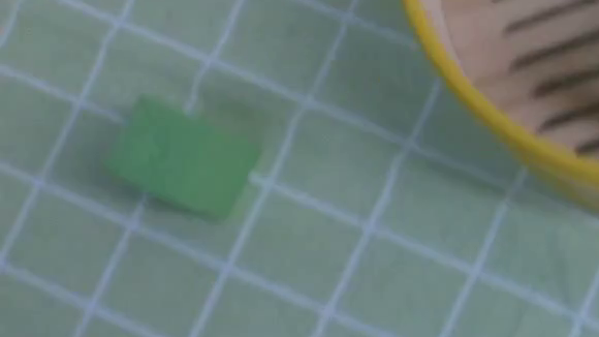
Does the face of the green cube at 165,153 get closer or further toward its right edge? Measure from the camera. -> closer
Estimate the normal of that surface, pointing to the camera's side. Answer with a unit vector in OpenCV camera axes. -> [-0.47, -0.26, -0.84]
